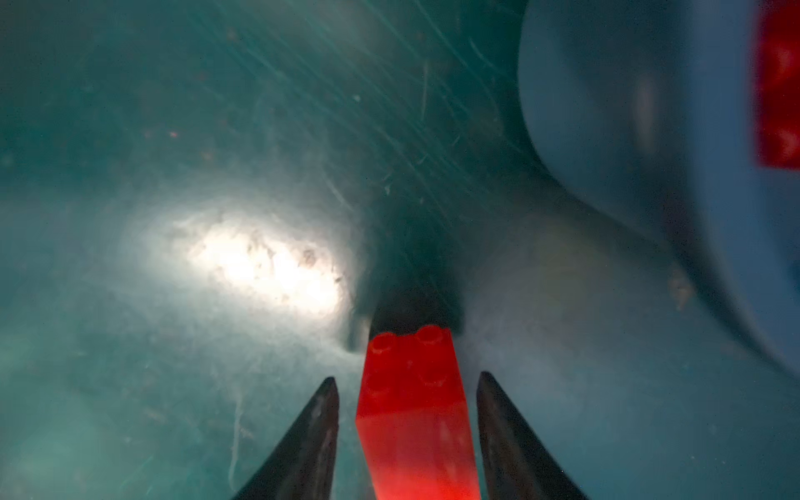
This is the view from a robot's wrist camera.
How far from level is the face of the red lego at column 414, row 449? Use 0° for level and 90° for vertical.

6°

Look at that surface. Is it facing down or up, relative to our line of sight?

down

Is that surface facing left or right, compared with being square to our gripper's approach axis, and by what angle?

left by 1°

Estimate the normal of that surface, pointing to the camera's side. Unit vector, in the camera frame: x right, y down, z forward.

(-0.01, 0.26, -0.96)

